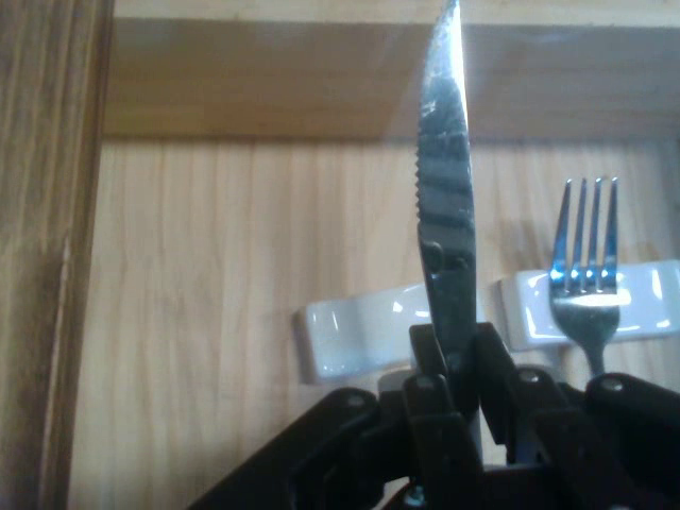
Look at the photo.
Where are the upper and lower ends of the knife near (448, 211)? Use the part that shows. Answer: (441, 1) and (457, 412)
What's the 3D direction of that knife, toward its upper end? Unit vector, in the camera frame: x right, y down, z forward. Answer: [-0.06, -0.99, -0.11]
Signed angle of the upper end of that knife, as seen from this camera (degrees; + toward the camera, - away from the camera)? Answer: 3
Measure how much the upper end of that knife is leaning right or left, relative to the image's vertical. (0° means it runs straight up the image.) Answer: left by 2°
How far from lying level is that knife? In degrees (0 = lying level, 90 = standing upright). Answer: 23°
